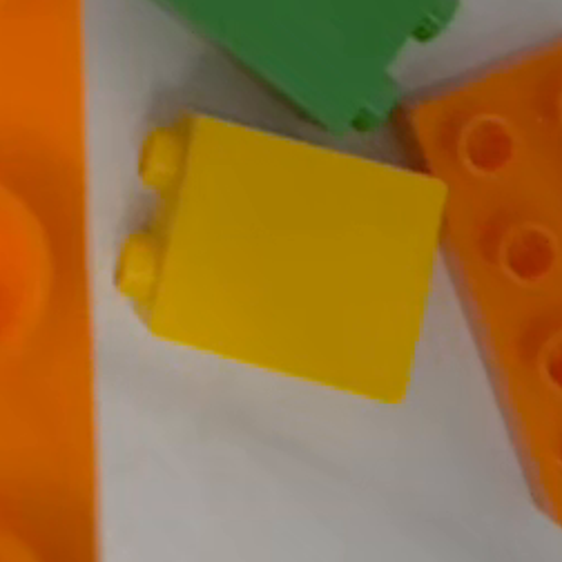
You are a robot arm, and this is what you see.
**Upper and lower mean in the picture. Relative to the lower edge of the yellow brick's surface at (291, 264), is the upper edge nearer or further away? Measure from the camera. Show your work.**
Normal (right, down, forward): [0.29, 0.20, -0.94]
Result: nearer

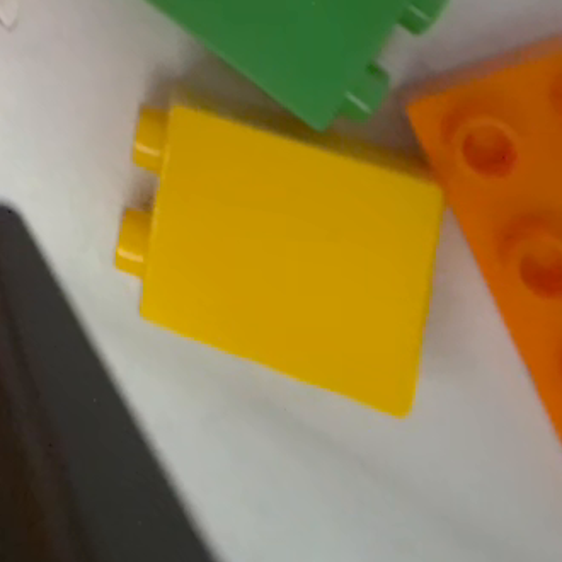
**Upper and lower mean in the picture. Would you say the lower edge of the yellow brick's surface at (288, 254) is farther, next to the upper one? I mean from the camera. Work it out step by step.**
Normal (right, down, forward): [0.03, 0.35, -0.94]
Result: yes

